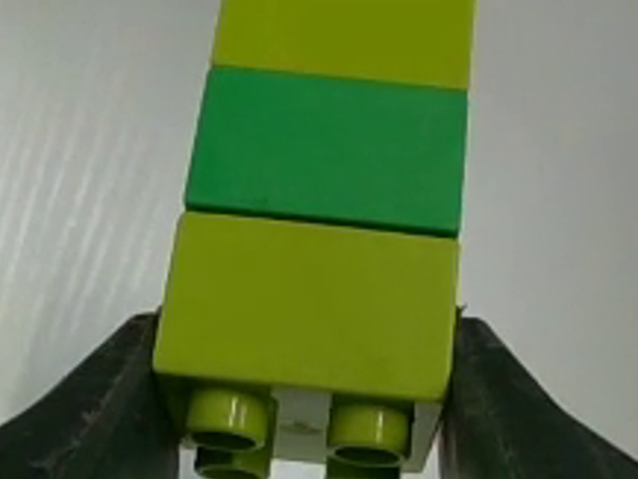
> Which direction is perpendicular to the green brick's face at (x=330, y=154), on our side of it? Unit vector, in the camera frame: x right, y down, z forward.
[0.02, -0.45, -0.89]
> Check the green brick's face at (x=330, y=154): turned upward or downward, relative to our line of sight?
Upward.
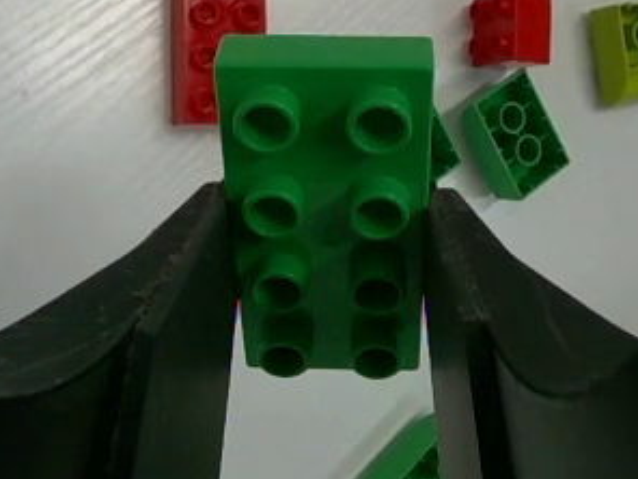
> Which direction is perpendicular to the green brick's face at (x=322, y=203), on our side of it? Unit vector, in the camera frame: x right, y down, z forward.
[-0.06, 0.64, -0.77]
